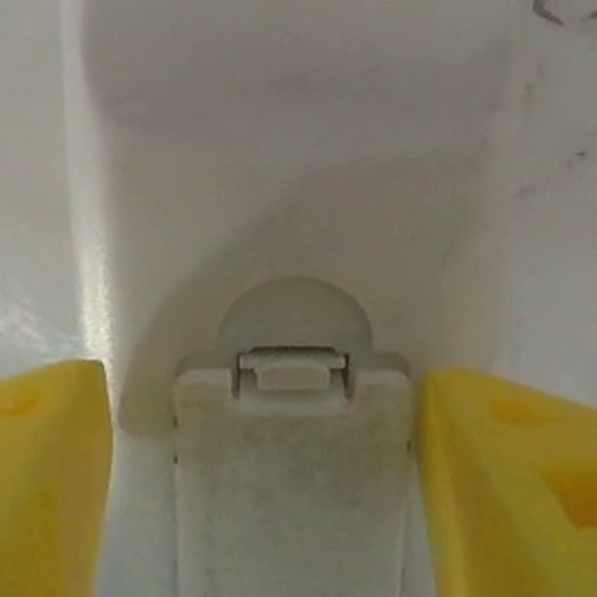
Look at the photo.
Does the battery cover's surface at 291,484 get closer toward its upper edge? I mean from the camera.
yes
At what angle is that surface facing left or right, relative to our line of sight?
2 degrees right
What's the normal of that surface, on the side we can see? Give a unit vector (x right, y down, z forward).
(0.04, 0.52, -0.85)
